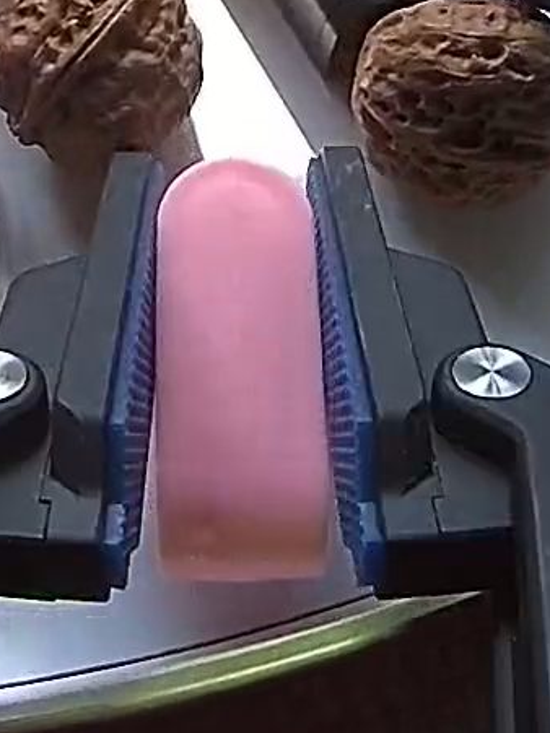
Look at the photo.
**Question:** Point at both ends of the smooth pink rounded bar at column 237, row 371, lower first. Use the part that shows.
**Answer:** column 246, row 581 and column 229, row 159

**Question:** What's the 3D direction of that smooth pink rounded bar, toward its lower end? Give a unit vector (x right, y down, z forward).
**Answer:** [0.05, 0.99, -0.16]

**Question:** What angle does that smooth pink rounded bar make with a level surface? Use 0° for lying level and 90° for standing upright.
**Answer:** 5 degrees.

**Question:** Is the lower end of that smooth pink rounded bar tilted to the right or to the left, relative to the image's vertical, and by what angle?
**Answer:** Right by 2 degrees.

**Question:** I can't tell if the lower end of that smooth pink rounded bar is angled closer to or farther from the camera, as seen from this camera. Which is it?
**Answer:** Closer.

